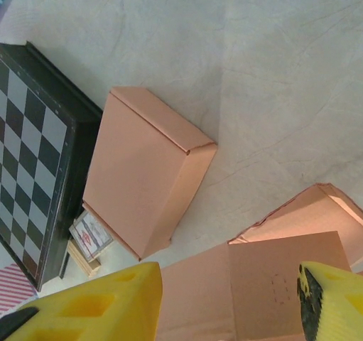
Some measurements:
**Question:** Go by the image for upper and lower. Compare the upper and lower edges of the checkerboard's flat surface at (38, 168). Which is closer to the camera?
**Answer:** upper

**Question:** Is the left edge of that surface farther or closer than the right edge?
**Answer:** farther

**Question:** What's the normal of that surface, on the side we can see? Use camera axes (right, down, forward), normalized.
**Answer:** x=-0.62, y=0.25, z=-0.74

